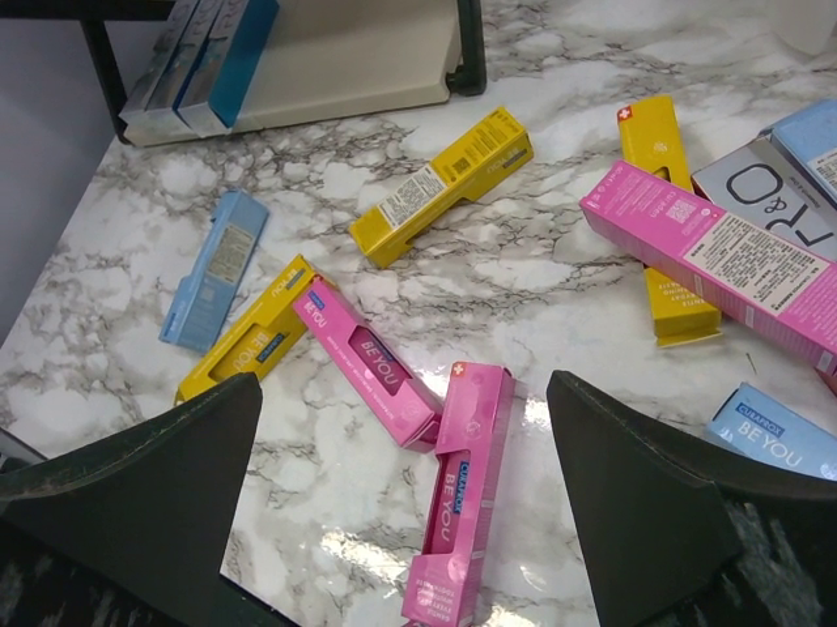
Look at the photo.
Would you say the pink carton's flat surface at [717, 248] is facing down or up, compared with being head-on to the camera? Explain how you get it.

Normal (right, down, forward): [-0.52, -0.35, -0.78]
Result: up

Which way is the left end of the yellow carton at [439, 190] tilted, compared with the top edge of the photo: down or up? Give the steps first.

Ends: left [360, 249]; right [523, 127]
Result: down

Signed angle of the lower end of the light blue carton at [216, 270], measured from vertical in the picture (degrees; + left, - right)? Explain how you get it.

Ends: lower [185, 348]; upper [248, 194]
Result: 22

